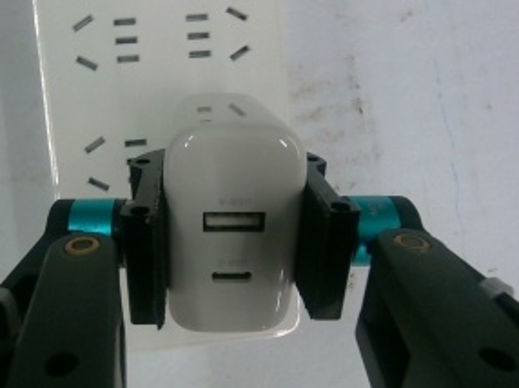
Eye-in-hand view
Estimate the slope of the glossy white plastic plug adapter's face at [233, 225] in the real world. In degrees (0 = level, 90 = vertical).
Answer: 16°
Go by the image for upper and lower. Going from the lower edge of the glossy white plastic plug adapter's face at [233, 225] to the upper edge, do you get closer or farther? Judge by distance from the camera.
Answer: closer
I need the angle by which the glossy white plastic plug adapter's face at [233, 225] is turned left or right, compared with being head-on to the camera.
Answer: right by 4°
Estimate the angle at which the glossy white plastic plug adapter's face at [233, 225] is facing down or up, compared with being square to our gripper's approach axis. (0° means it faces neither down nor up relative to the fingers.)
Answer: down by 1°
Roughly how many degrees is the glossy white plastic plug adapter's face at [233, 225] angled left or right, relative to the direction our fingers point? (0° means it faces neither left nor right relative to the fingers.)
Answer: left by 2°
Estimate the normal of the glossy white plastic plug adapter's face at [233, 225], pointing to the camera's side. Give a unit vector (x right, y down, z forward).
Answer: [0.13, 0.29, -0.95]
